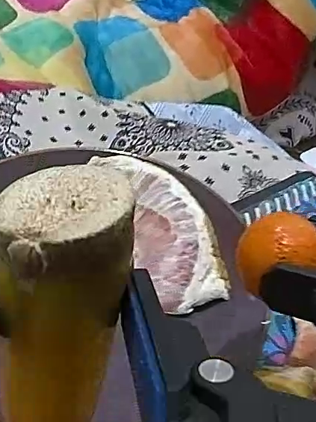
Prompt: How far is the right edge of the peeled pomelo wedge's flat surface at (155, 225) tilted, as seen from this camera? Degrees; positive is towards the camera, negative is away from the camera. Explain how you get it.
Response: Normal (right, down, forward): [-0.08, -0.49, -0.87]
Result: 5

